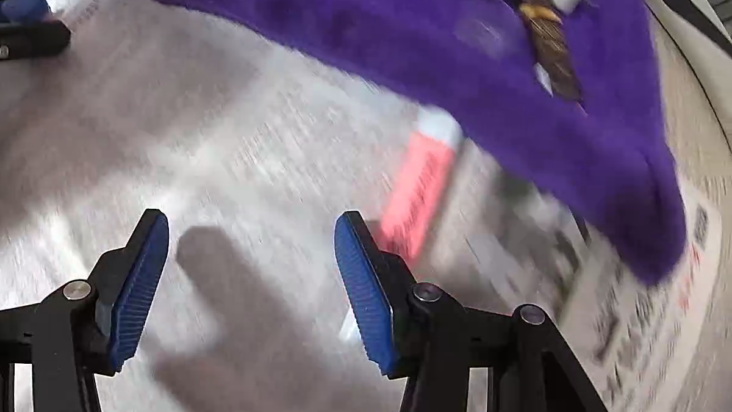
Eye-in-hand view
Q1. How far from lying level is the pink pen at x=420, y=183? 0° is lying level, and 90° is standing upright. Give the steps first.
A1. Ends: upper x=444, y=110; lower x=392, y=255
Axis, lower to upper (right, down, forward): x=0.38, y=-0.90, z=0.20
Up: x=0.17, y=-0.27, z=-0.95
Result: 7 degrees.

